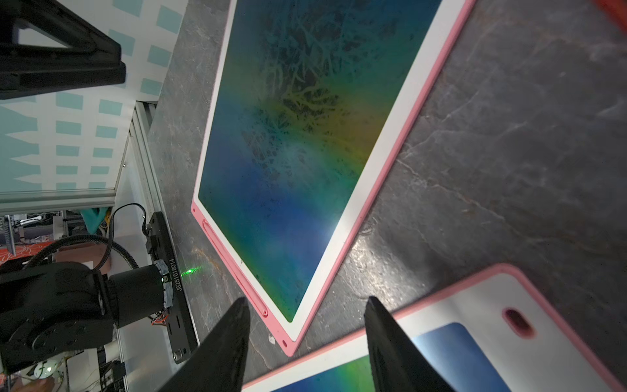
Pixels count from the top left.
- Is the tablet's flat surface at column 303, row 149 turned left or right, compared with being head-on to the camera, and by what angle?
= Left by 41°.
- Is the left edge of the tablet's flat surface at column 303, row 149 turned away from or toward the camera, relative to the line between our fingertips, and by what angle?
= Away by 39°.
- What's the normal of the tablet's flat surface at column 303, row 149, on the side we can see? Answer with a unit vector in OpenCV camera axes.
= x=-0.62, y=0.06, z=-0.78
